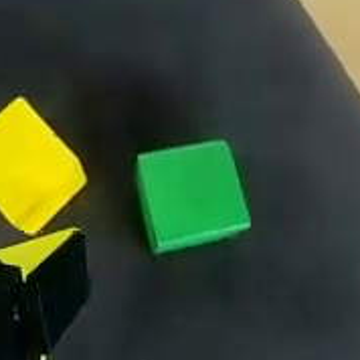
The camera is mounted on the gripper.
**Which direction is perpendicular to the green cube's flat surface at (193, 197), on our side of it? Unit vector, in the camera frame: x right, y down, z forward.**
[0.11, -0.18, -0.98]

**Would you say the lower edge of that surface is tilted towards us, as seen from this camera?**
Yes.

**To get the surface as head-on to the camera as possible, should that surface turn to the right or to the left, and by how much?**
Turn it to the left by 8 degrees.

